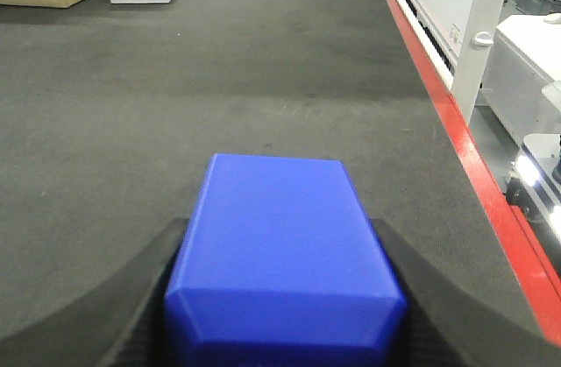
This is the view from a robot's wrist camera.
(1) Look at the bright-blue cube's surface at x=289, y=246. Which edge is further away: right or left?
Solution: right
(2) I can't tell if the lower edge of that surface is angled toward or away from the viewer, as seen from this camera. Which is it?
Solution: toward
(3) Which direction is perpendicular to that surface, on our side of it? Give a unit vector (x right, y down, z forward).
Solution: (0.08, -0.87, -0.49)
